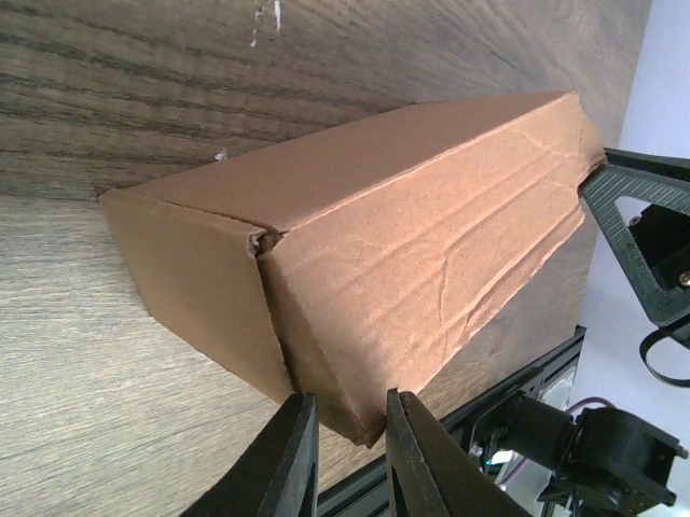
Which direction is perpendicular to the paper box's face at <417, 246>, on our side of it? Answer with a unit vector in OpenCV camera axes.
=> x=0.66, y=-0.05, z=-0.75
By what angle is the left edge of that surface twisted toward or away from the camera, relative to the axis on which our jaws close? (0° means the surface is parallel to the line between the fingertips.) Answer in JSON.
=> {"direction": "toward", "degrees": 42}
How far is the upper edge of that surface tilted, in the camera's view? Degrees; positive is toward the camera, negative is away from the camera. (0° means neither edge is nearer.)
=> -6
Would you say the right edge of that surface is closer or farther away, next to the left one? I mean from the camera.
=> Farther away.
